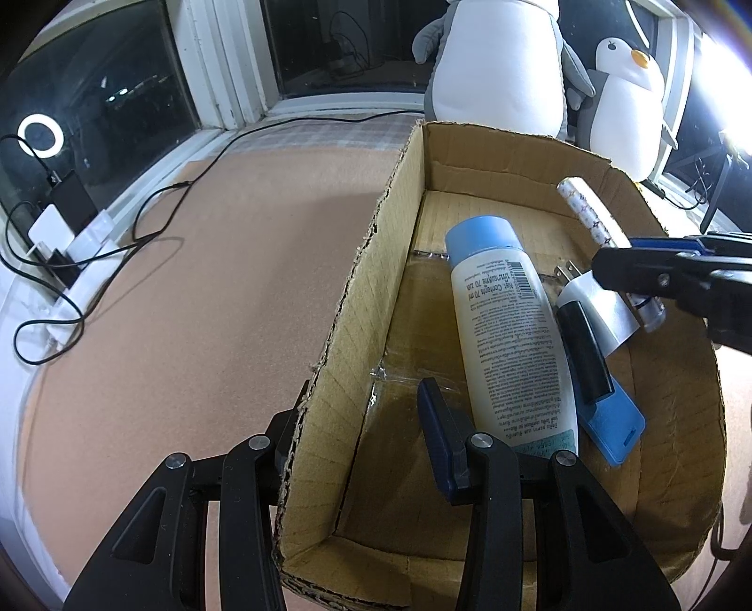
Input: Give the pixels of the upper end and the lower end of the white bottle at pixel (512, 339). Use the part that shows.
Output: (471, 218) and (536, 464)
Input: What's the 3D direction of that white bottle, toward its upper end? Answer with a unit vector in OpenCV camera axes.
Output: x=-0.04, y=-0.84, z=0.54
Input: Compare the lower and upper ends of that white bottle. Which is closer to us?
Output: Lower.
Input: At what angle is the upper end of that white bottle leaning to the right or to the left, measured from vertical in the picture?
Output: 15° left.
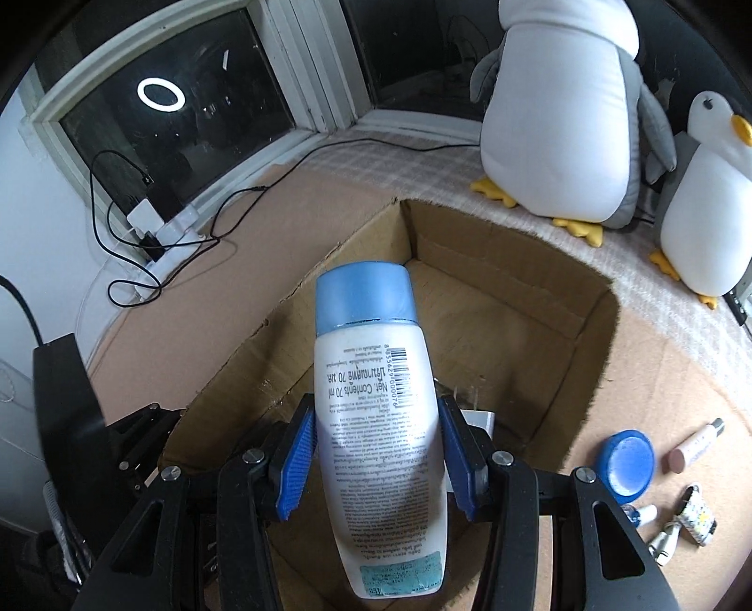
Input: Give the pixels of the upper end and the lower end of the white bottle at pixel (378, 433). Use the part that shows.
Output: (358, 262) and (400, 598)
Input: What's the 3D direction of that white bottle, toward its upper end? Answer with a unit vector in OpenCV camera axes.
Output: x=-0.12, y=-0.93, z=0.36
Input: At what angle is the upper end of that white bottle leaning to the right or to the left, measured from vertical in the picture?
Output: 7° left.
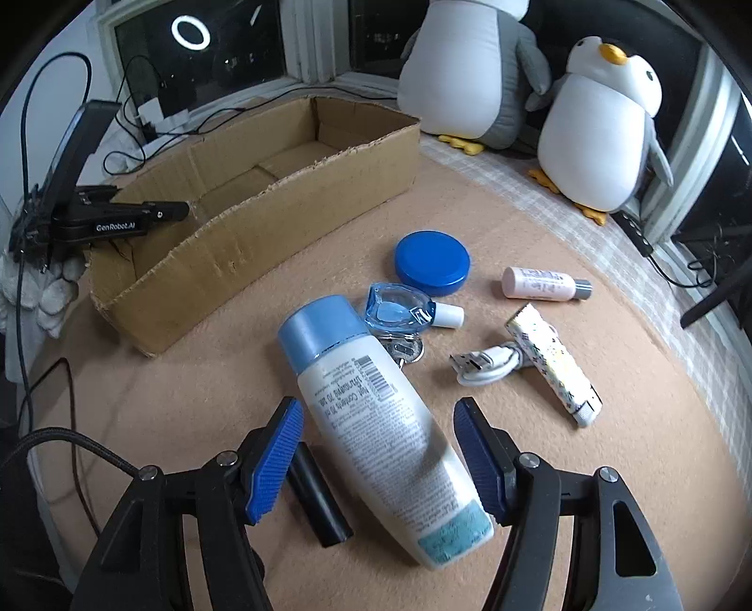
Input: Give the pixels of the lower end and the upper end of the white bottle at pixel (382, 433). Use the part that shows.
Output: (462, 557) and (309, 303)
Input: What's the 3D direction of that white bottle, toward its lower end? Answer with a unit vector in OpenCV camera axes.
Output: x=0.50, y=0.76, z=-0.41
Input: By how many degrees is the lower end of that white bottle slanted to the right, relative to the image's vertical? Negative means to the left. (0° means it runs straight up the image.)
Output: 31
